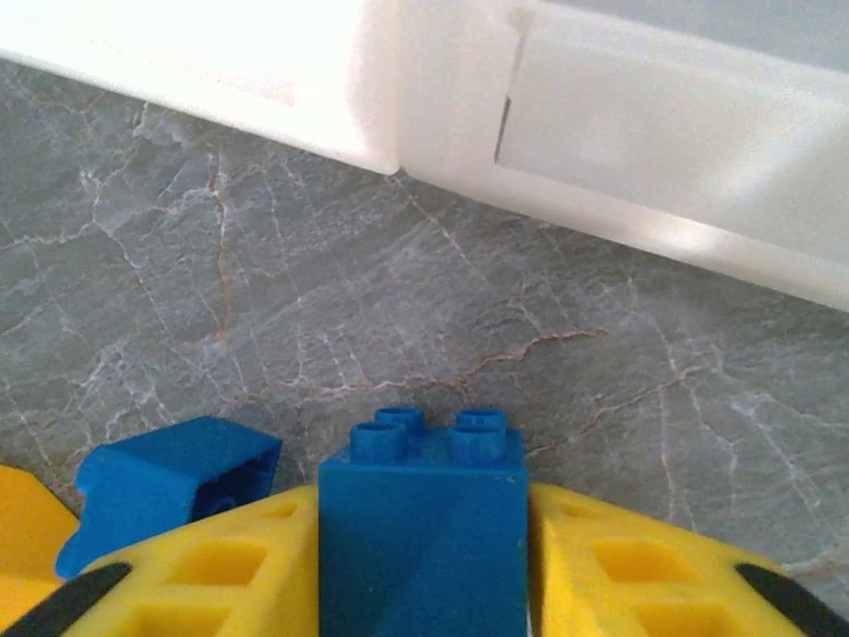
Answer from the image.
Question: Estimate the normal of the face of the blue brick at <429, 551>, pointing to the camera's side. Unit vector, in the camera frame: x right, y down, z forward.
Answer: [-0.10, 0.00, -1.00]

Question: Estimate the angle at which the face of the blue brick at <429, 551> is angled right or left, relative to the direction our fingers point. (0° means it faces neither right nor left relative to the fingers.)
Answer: 5° left

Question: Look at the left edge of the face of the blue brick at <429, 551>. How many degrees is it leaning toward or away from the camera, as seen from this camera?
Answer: 6° away

